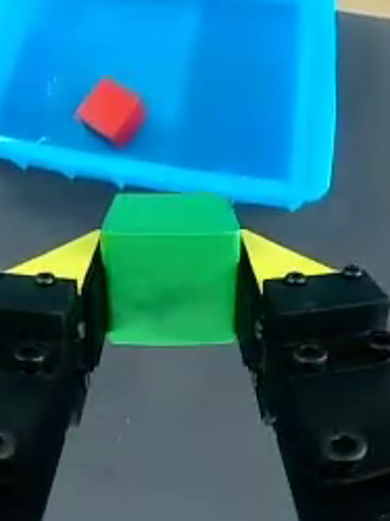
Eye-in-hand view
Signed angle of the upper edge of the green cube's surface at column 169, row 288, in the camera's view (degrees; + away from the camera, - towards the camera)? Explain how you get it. Normal (right, down, forward): (0.06, 0.39, -0.92)
Result: -27
